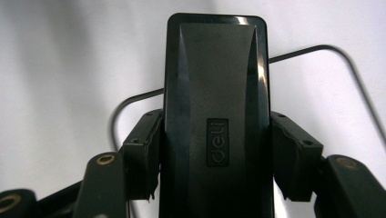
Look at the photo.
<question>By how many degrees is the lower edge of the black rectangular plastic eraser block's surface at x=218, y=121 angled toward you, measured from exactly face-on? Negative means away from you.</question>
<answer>4</answer>
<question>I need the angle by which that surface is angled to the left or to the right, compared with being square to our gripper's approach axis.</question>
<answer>0 degrees</answer>
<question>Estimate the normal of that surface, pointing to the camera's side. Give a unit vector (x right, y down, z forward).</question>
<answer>x=0.01, y=-0.13, z=-0.99</answer>
